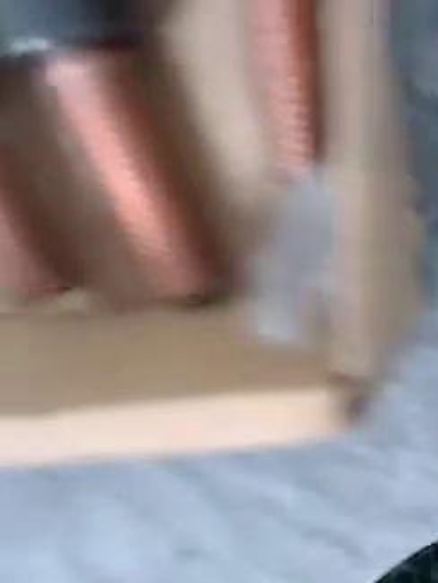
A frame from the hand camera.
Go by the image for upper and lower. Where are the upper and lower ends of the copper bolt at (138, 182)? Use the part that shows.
(81, 50) and (193, 300)
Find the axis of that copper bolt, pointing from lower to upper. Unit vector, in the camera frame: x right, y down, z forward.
x=-0.35, y=-0.93, z=-0.11
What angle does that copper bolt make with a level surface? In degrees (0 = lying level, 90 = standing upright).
4 degrees.
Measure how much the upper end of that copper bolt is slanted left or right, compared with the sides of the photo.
24 degrees left.
